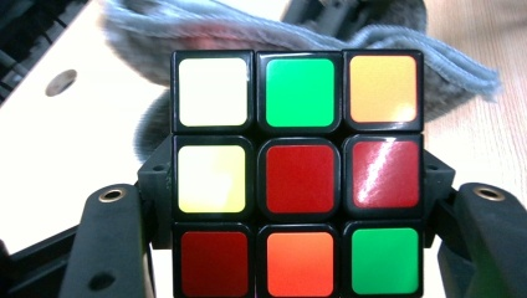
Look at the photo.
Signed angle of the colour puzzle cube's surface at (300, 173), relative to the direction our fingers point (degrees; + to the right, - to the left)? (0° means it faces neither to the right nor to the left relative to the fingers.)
-2
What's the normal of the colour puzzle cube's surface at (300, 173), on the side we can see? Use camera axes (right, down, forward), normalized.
x=-0.03, y=0.03, z=-1.00
